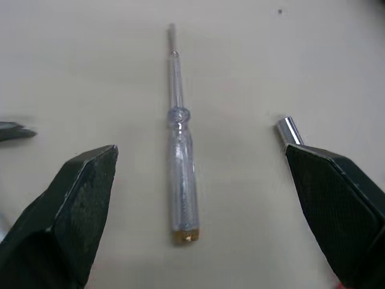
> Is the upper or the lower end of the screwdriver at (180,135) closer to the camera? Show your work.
Ends: upper (171,24); lower (188,243)
Axis, lower to upper (right, down, forward): (-0.09, -0.94, 0.34)
Result: the lower end
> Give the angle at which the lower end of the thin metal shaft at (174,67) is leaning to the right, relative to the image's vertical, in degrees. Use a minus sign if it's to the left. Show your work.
Ends: lower (177,106); upper (171,23)
Result: 4
